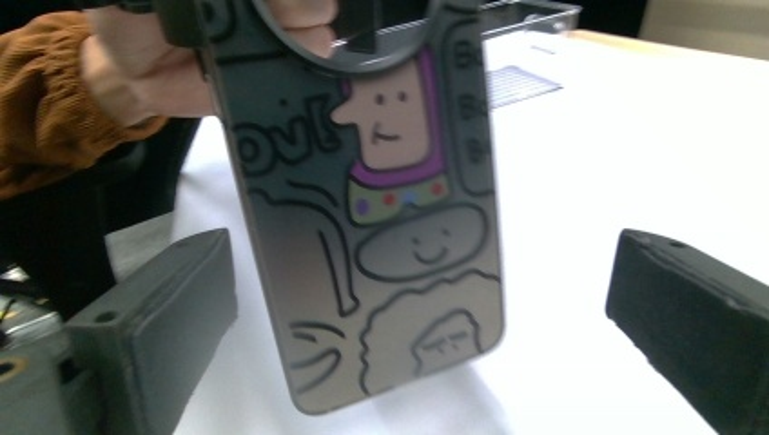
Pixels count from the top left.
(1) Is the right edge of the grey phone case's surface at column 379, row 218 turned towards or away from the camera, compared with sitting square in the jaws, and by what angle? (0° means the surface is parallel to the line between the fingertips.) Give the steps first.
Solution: Normal (right, down, forward): [0.23, 0.22, -0.95]
Line between the fingertips: [1.00, 0.01, 0.01]
Result: 13° away from the camera
